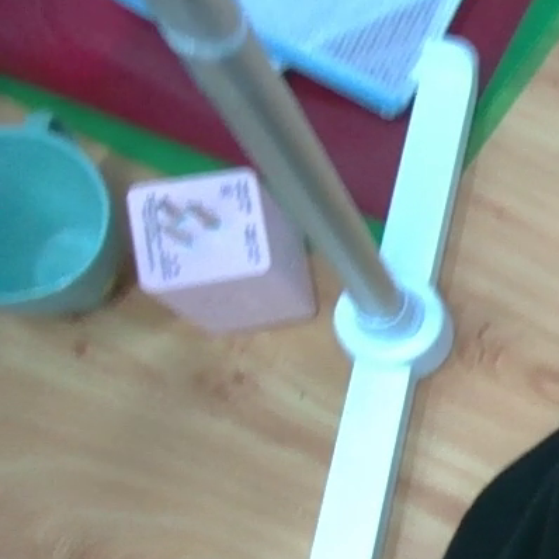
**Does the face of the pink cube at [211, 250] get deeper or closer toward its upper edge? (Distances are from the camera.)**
Deeper

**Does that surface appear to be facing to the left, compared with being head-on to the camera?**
Yes

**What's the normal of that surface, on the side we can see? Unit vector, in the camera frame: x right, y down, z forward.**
x=-0.36, y=-0.42, z=-0.83

